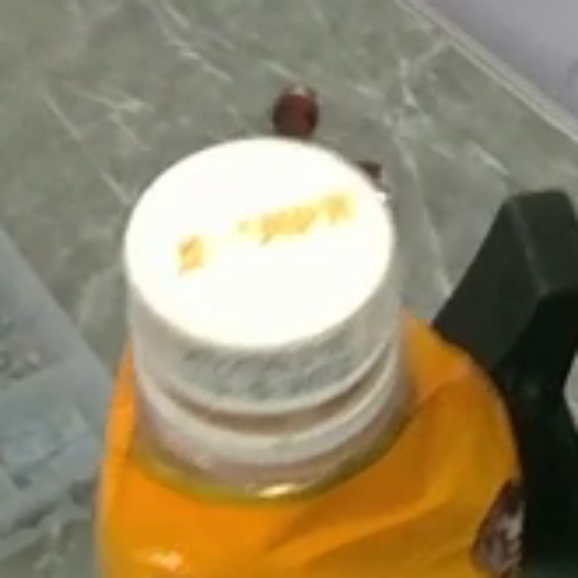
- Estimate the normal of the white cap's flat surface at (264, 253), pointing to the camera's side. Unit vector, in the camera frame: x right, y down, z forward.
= x=-0.02, y=-0.53, z=-0.85
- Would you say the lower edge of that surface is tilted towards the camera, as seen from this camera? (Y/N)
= Y
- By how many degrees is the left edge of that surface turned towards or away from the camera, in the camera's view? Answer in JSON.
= {"direction": "away", "degrees": 3}
